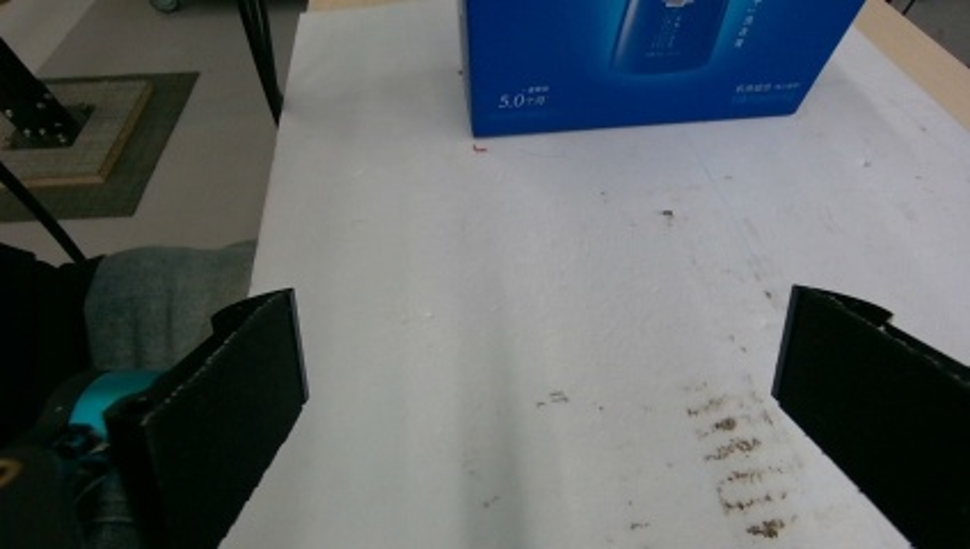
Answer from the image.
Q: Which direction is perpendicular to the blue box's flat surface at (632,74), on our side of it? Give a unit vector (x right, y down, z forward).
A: (0.11, 0.81, -0.57)
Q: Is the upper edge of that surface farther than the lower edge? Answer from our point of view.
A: Nope.
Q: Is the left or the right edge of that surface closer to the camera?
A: The left edge.
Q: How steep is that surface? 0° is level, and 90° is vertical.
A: 90°.
